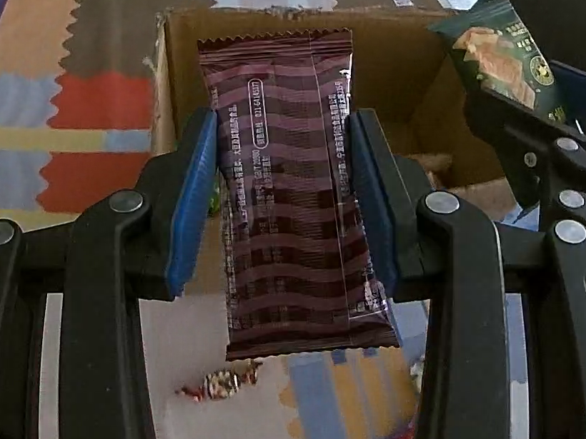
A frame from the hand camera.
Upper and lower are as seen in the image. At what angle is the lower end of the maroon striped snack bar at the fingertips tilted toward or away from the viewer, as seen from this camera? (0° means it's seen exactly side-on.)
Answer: toward the viewer by 8°
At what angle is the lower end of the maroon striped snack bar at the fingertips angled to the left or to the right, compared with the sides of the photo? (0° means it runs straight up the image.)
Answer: to the right by 7°
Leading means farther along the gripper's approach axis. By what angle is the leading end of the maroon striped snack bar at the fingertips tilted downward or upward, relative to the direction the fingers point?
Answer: upward by 43°
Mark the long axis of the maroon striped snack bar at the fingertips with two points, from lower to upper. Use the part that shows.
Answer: (309,360) and (271,33)
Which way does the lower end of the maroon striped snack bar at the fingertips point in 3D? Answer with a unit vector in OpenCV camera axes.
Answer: x=0.12, y=0.99, z=-0.07
